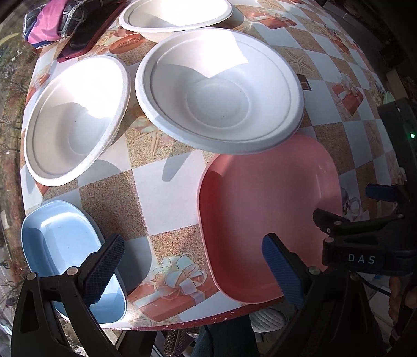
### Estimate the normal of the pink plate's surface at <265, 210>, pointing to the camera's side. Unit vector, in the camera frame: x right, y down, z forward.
(0.07, -0.07, -1.00)

